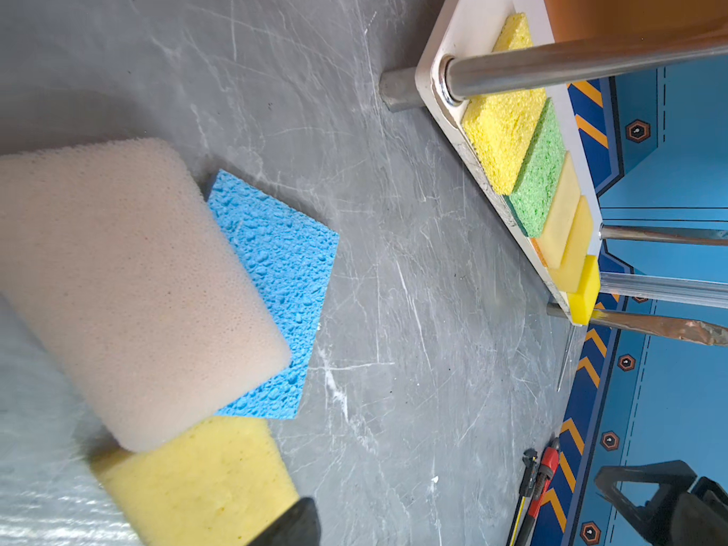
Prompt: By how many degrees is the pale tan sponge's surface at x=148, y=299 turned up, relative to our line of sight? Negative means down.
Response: 6

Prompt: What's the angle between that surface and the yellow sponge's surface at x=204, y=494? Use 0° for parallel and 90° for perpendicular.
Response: 17°

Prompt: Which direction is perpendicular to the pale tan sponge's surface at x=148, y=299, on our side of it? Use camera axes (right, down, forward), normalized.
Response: [0.49, -0.15, -0.86]

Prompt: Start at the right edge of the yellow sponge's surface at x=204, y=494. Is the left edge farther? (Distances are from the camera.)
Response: nope

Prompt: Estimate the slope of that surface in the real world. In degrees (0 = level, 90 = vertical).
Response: 2°

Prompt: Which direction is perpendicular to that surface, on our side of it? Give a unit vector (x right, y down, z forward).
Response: [0.66, 0.05, -0.75]

